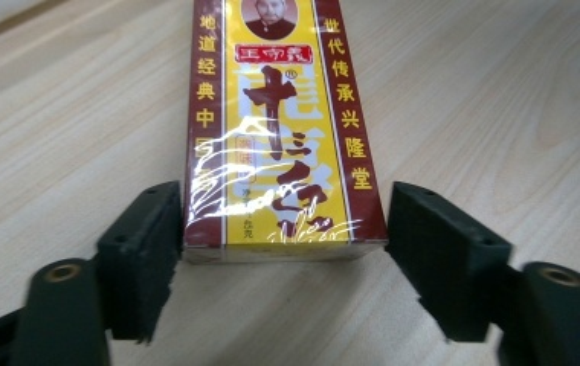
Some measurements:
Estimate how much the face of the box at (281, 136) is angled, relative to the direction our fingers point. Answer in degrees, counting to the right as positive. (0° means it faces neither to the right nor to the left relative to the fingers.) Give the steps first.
Normal (right, down, forward): [0.16, -0.40, -0.90]
Fingers: [-0.09, -0.32, 0.94]
Result: 5
